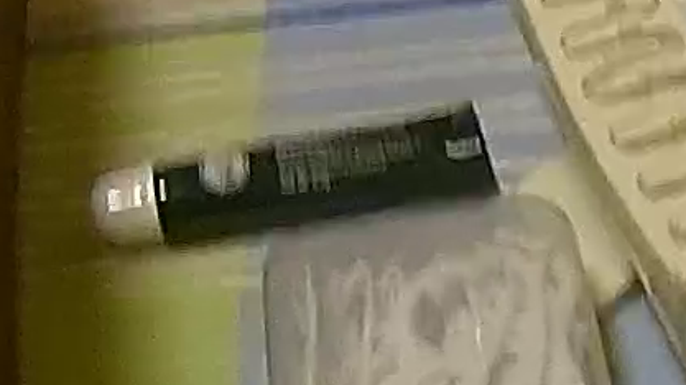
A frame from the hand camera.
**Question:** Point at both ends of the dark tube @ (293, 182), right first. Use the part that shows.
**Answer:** (493, 145) and (94, 223)

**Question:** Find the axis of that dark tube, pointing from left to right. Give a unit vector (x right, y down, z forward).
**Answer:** x=0.98, y=-0.18, z=0.10

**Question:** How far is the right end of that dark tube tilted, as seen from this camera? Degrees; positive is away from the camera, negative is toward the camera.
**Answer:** 4

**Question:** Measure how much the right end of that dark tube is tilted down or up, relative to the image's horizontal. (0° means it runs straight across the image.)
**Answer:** 11° up

